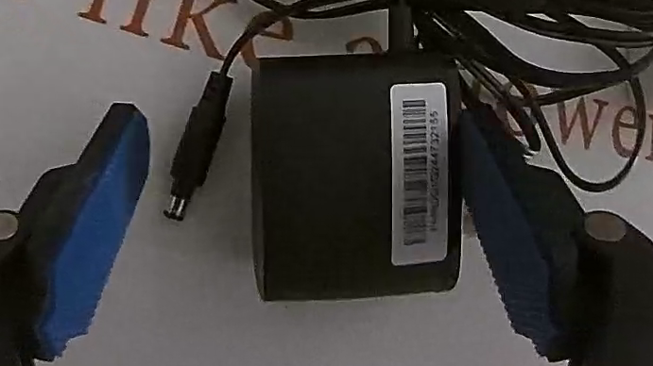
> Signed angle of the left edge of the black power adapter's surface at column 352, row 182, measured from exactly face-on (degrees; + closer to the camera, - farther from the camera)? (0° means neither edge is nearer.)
7
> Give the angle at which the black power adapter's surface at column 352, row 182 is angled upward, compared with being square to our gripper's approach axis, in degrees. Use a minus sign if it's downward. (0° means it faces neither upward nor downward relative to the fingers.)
29
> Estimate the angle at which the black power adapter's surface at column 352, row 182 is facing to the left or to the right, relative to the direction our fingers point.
to the right by 1 degree
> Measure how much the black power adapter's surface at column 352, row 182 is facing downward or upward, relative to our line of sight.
downward by 8 degrees
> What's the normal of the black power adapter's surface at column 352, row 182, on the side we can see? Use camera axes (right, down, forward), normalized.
[0.07, 0.14, -0.99]
